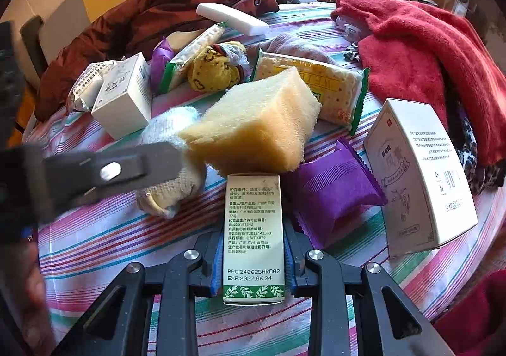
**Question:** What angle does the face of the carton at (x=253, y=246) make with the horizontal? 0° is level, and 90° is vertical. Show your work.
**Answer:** Normal (right, down, forward): (-0.04, -0.45, -0.89)
Up: (-0.11, -0.39, -0.91)
Result: 5 deg

